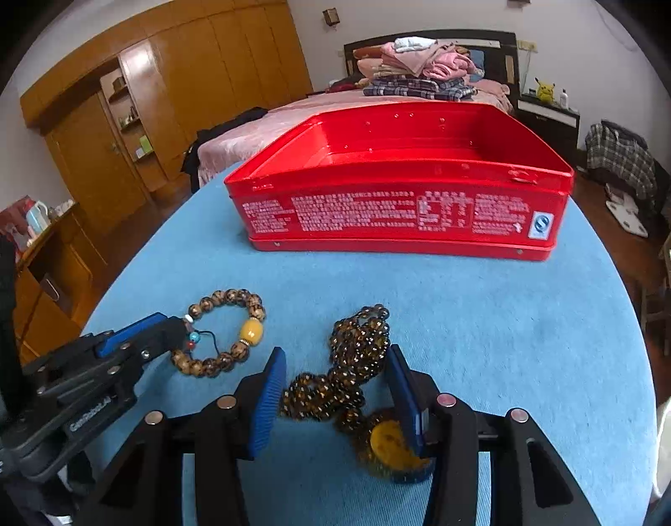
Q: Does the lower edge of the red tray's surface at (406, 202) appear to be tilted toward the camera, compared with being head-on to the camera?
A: no
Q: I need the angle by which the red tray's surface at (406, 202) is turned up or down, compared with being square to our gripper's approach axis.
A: down by 35 degrees
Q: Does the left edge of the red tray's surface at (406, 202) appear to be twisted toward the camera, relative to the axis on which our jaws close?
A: no
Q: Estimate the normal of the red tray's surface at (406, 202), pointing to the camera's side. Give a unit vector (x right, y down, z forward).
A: (-0.27, 0.68, -0.68)
